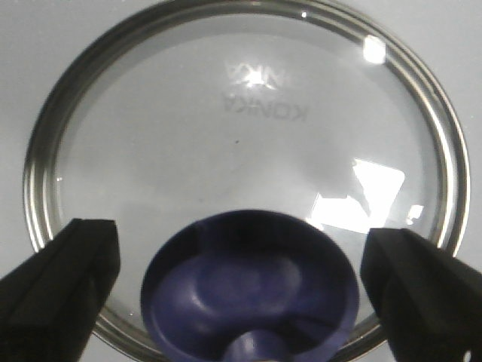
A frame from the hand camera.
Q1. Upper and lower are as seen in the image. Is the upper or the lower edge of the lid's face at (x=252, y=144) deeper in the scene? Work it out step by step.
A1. Normal (right, down, forward): x=0.01, y=0.37, z=-0.93
Result: the lower edge

